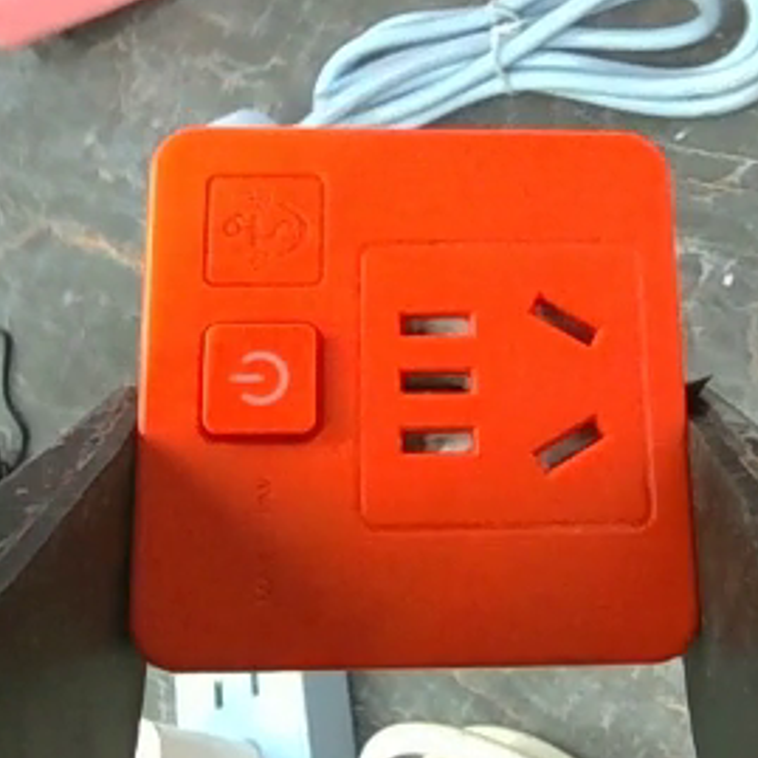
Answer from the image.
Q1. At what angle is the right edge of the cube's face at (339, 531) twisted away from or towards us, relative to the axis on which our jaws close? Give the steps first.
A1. Normal (right, down, forward): x=0.04, y=-0.20, z=-0.98
Line between the fingertips: x=1.00, y=0.00, z=-0.05
Result: away from us by 5°

